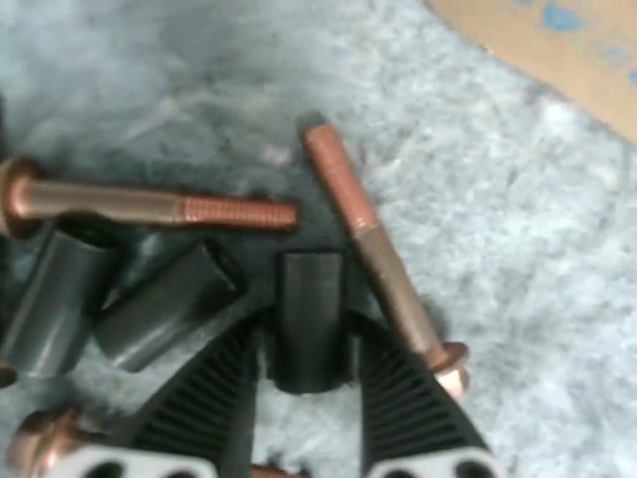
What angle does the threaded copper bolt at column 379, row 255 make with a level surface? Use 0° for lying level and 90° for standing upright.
1°
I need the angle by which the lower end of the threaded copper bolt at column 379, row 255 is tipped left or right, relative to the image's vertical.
right by 28°
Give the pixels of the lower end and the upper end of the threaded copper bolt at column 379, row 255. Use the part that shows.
column 455, row 398 and column 308, row 121
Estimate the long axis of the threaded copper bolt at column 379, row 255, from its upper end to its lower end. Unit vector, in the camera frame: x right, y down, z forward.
[0.47, 0.88, 0.07]
